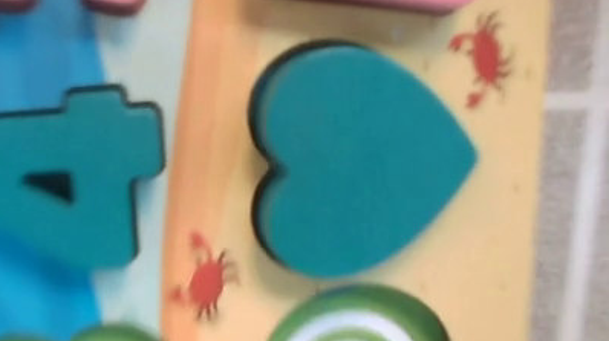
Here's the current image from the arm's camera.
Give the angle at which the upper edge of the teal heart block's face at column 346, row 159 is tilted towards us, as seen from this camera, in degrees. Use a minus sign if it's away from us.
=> 11
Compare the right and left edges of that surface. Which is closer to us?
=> Left.
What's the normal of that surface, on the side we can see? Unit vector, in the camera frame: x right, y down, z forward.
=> x=0.16, y=0.19, z=-0.97
